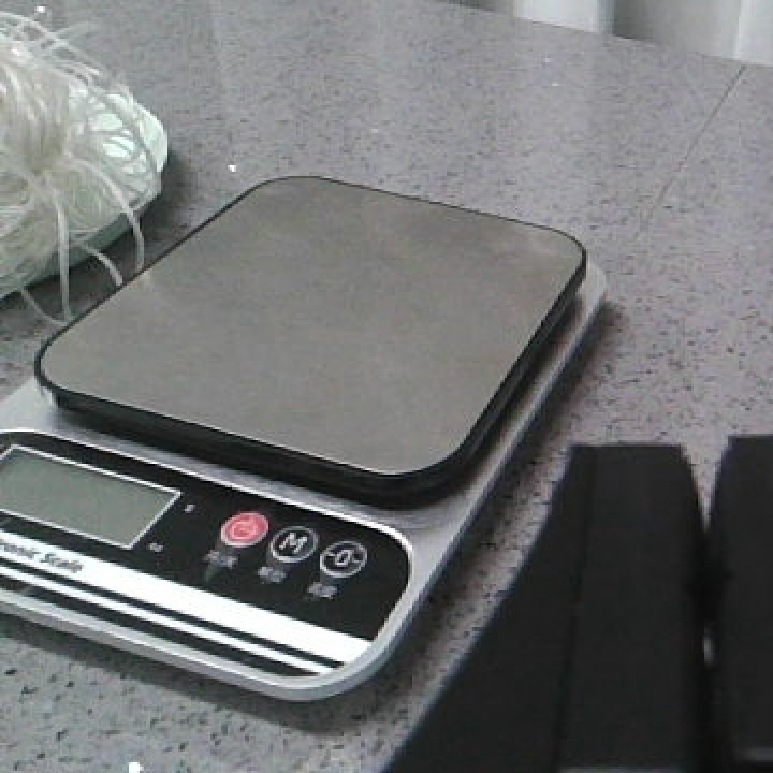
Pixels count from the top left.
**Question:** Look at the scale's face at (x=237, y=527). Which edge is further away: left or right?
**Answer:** The left edge.

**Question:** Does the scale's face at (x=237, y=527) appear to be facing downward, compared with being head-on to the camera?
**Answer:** No.

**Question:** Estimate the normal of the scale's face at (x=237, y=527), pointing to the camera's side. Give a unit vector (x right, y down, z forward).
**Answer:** (-0.11, -0.70, -0.70)

